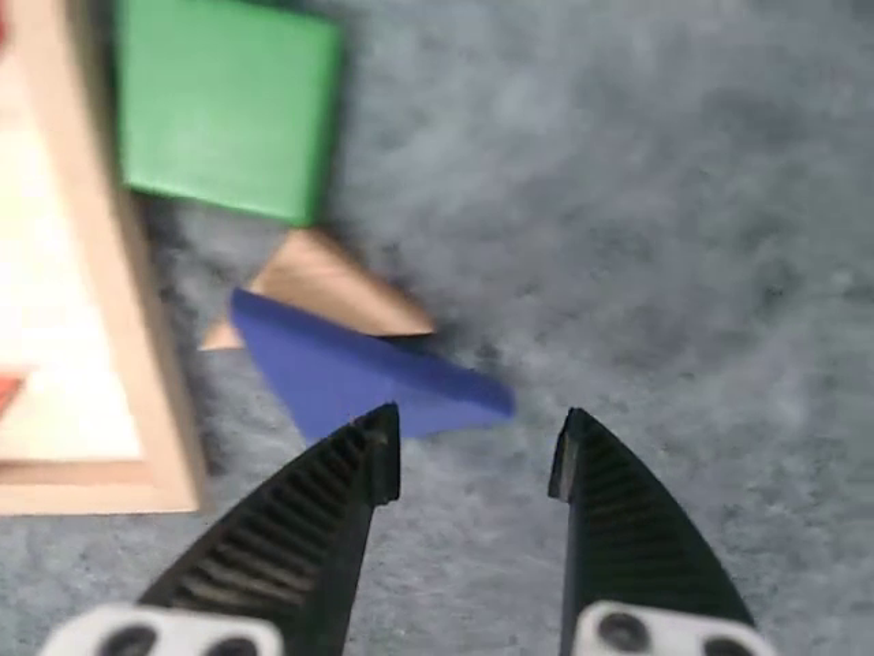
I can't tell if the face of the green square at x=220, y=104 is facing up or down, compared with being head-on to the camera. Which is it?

Down

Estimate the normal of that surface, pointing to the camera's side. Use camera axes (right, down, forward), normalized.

(-0.02, 0.47, -0.88)

